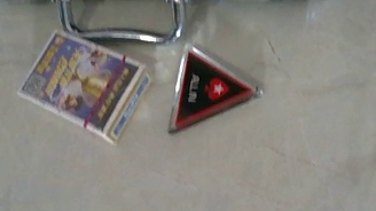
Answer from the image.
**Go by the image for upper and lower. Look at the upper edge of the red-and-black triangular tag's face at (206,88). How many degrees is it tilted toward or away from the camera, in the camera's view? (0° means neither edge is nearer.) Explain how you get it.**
Normal (right, down, forward): x=-0.24, y=-0.41, z=-0.88
Result: 27 degrees away from the camera

